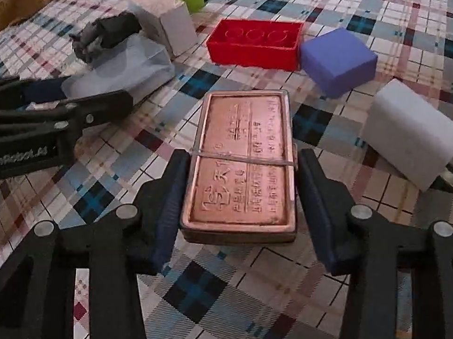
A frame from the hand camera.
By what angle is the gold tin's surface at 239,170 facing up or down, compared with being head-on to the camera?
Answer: 31 degrees up
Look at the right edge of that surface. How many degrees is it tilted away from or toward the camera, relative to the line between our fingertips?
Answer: 5 degrees toward
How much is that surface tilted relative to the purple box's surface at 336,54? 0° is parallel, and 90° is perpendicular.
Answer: 6 degrees
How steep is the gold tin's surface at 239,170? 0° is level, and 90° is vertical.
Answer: 6 degrees
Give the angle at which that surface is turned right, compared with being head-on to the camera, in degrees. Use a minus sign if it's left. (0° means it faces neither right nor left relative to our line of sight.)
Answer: -6
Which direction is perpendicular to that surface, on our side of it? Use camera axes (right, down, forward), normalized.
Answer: x=-0.12, y=-0.51, z=-0.85
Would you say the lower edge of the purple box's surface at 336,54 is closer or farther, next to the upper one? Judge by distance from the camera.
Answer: Closer
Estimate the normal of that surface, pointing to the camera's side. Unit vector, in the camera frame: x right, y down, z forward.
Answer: x=-0.21, y=-0.46, z=-0.86
